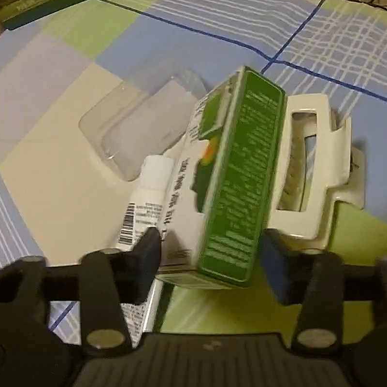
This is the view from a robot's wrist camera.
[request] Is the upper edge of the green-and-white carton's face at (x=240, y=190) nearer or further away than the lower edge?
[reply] Further away.
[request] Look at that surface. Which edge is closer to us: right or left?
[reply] Left.
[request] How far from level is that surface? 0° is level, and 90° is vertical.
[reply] 50°.
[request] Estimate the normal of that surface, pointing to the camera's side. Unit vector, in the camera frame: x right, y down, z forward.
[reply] [0.44, -0.18, -0.88]
